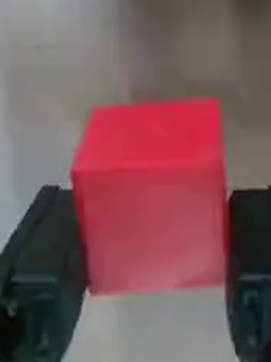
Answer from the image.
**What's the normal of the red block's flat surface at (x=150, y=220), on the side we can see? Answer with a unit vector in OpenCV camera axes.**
[-0.06, 0.39, -0.92]

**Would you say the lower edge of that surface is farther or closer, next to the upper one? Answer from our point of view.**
Farther.

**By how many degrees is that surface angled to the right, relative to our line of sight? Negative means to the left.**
-3

